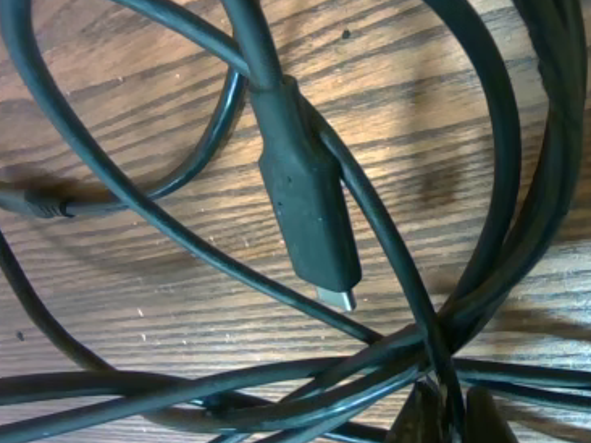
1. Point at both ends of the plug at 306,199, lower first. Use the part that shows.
346,311 and 265,81
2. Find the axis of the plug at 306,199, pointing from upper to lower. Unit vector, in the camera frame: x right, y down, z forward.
(0.30, 0.82, 0.48)
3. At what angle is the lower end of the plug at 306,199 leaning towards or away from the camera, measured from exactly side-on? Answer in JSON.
{"direction": "away", "degrees": 29}
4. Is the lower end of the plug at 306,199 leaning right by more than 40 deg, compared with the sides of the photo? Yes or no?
No
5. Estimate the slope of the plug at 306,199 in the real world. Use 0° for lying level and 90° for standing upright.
13 deg
